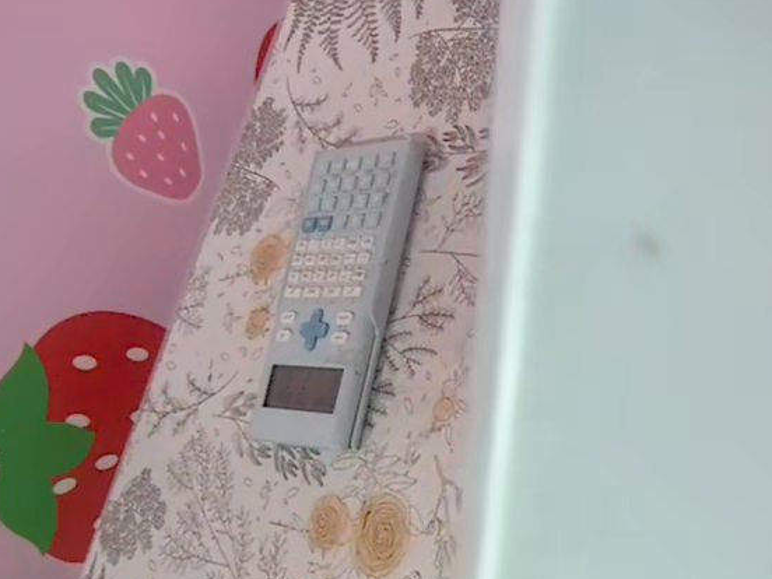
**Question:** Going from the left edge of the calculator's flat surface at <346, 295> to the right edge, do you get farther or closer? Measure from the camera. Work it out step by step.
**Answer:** Normal (right, down, forward): (-0.68, -0.31, -0.66)
Result: Closer

